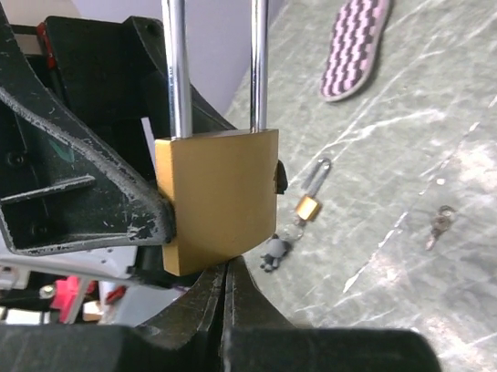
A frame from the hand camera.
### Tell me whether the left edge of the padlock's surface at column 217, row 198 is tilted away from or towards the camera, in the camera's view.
Towards the camera.

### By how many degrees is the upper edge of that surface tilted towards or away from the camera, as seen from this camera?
Towards the camera by 8°.

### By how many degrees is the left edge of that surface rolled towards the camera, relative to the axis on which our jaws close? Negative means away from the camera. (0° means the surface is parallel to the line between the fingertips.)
44

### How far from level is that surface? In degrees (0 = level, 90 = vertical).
78°.

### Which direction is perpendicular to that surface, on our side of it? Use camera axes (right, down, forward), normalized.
x=0.70, y=0.09, z=-0.71

